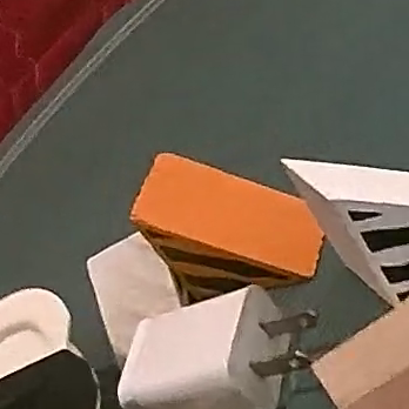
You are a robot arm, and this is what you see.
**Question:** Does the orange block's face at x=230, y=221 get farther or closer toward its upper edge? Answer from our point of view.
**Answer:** farther

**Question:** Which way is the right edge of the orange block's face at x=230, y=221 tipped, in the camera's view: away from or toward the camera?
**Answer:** away

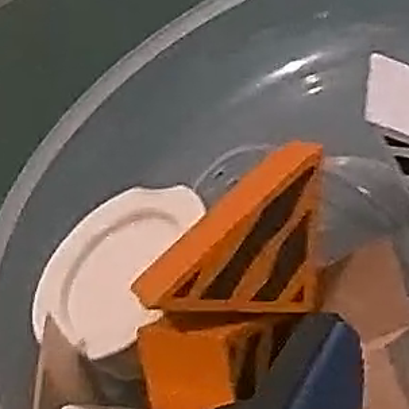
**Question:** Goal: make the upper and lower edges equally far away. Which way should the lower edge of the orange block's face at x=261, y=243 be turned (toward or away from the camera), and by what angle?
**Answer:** turn it toward the camera by 5°

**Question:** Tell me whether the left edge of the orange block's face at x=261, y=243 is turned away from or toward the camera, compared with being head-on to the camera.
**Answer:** toward

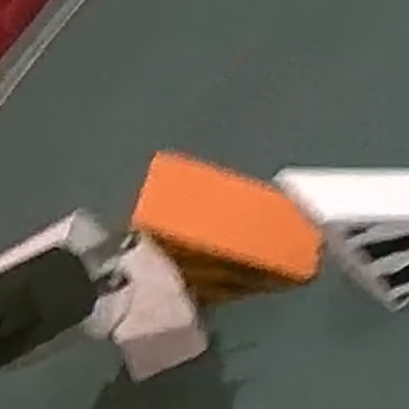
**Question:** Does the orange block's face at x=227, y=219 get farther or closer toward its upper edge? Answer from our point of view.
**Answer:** farther

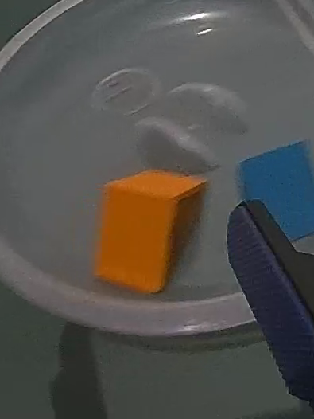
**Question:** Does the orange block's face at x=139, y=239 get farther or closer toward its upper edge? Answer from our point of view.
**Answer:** closer

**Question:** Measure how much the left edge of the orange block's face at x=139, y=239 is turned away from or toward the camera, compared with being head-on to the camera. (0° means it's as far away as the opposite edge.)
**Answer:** away by 23°

